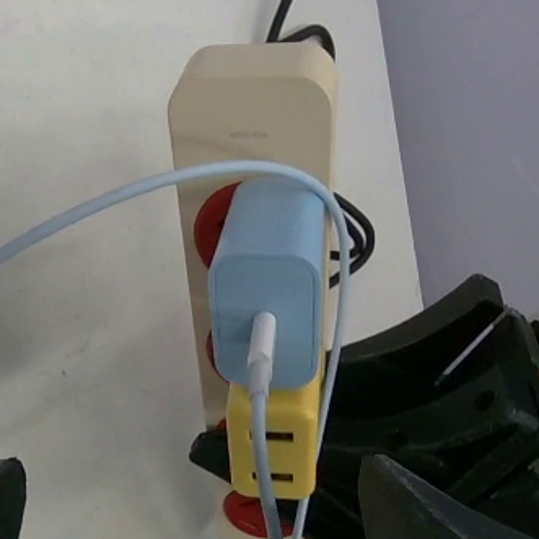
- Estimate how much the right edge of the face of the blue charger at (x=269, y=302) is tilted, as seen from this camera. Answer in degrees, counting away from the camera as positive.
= -5
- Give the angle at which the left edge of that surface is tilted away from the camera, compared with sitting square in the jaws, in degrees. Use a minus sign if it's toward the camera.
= 8
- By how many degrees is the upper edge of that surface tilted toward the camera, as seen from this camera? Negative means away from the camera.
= 30
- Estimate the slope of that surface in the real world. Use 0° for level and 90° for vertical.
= 66 degrees
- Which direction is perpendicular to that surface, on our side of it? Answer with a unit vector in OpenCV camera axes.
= x=-0.07, y=0.45, z=-0.89
